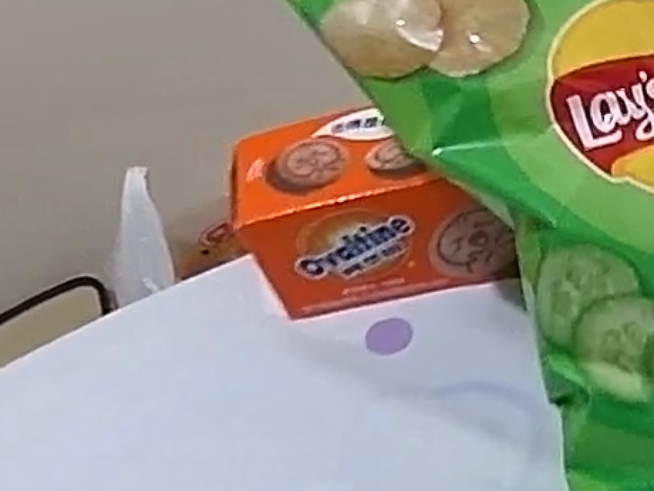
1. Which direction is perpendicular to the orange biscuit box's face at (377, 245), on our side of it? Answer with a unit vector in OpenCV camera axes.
(0.05, 0.71, -0.70)
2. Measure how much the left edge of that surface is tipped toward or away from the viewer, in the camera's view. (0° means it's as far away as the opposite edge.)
Toward the viewer by 6 degrees.
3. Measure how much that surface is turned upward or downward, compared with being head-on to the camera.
Downward by 46 degrees.
